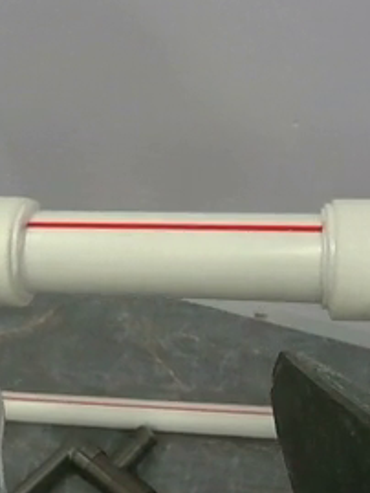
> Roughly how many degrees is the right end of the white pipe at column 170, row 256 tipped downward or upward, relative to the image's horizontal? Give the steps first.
Ends: right column 322, row 262; left column 25, row 251
Result: 2° down
